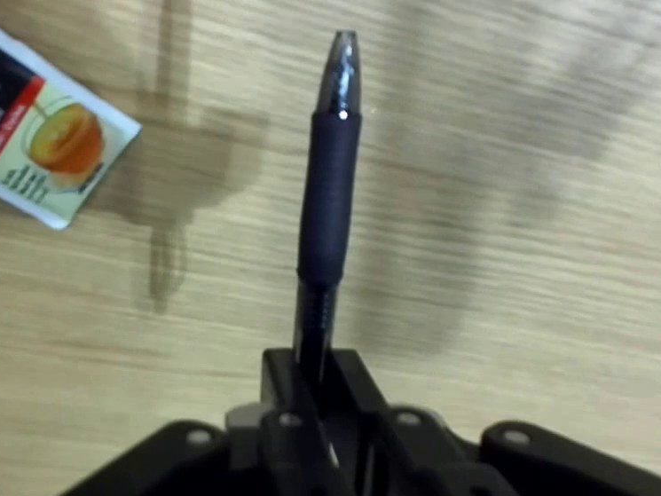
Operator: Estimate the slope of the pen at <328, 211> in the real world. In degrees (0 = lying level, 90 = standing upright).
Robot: 16 deg
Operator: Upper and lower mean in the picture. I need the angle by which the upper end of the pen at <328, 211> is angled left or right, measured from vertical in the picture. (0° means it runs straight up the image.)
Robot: 6 deg right
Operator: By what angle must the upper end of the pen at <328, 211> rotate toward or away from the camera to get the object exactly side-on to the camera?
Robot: Turn it 14 deg away from the camera
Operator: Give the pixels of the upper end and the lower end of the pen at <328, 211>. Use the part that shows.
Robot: <345, 31> and <311, 376>
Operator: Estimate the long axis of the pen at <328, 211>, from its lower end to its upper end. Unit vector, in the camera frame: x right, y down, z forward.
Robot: x=0.08, y=-0.96, z=-0.28
